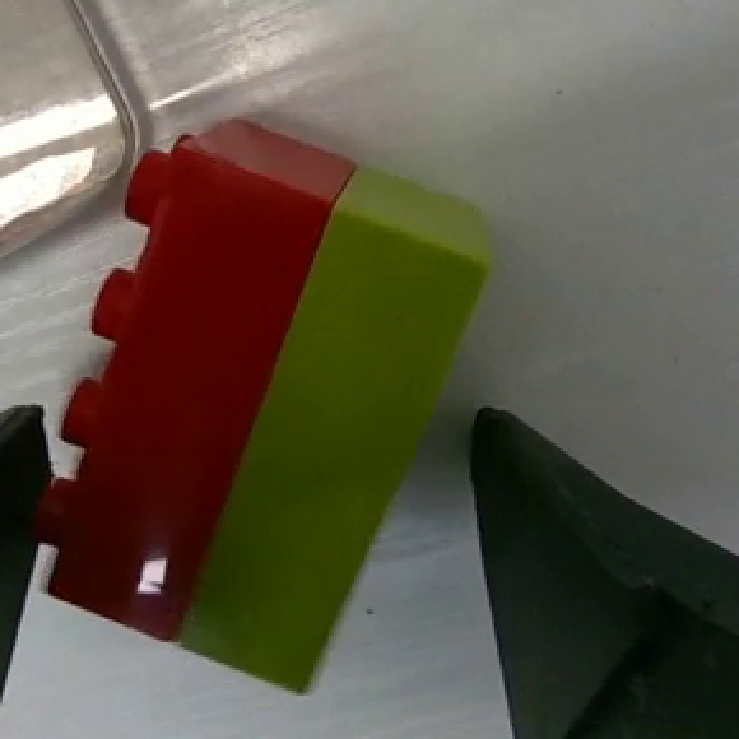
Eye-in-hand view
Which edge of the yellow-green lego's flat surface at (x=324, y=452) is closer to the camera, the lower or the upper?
the upper edge
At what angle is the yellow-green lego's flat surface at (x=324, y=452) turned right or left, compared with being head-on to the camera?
5 degrees left
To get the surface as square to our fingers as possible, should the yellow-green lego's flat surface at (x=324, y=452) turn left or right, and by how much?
turn it 7 degrees right
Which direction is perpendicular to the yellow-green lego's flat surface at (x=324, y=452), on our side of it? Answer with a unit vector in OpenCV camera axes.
[-0.04, 0.32, -0.95]
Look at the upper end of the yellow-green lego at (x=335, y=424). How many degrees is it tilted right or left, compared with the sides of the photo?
22 degrees right
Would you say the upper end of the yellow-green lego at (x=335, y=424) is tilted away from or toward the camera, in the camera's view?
toward the camera
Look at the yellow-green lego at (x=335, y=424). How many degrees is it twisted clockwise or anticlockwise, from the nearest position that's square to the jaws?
23 degrees clockwise
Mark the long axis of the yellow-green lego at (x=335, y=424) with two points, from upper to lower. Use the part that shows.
(x=429, y=188) and (x=238, y=670)
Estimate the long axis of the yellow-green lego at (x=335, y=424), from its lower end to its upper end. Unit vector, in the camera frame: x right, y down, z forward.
[0.35, -0.88, -0.31]
